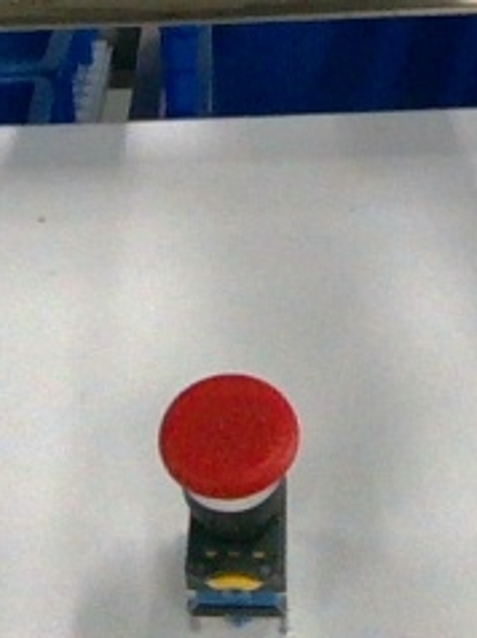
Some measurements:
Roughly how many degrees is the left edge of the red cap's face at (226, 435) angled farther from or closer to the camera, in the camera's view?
farther from the camera by 1 degree
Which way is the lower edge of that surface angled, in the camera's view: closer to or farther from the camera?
closer to the camera
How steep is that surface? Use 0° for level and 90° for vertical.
1 degree
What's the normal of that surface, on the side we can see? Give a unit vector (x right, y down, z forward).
[-0.01, -0.67, -0.74]
